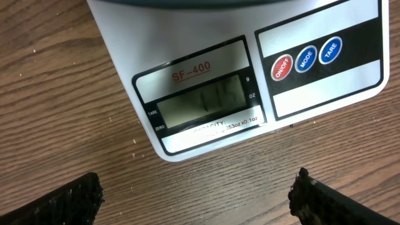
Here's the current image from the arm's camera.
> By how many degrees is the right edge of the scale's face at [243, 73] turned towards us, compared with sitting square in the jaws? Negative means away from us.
-3
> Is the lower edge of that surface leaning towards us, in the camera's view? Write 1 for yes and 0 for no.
0
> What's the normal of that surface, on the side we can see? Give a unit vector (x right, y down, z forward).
(0.04, 0.33, -0.94)
